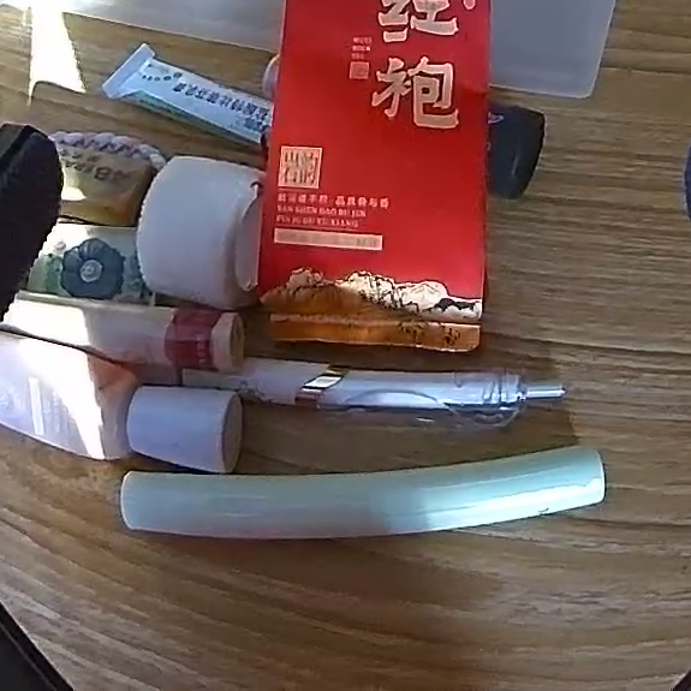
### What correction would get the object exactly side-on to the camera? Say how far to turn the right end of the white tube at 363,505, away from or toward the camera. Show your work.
Ends: right 603,471; left 120,501
Axis, left to right (right, down, forward): x=0.99, y=-0.08, z=-0.07
Result: Turn it 4 degrees away from the camera.

